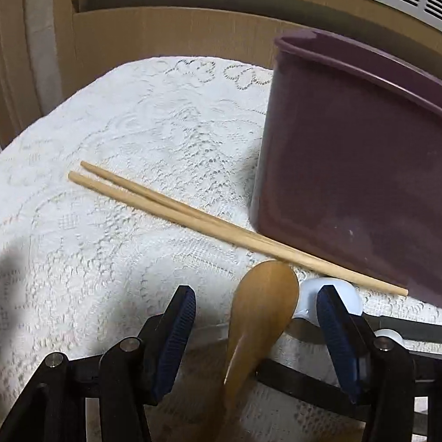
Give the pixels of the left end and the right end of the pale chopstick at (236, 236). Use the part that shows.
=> (68, 174) and (407, 293)
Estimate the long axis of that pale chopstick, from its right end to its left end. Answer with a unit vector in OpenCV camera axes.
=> [-0.92, -0.32, 0.21]
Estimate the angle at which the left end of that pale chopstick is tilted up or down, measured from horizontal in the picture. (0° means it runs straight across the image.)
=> up by 19°
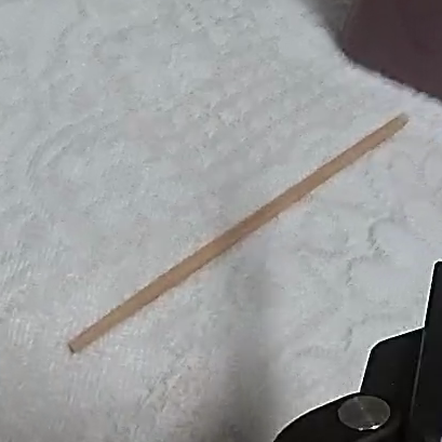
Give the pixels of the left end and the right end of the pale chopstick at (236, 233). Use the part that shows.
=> (69, 349) and (407, 117)
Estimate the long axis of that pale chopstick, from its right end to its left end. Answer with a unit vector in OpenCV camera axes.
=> [-0.73, 0.48, -0.48]
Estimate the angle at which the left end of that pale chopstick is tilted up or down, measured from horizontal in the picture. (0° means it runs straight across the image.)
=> down by 34°
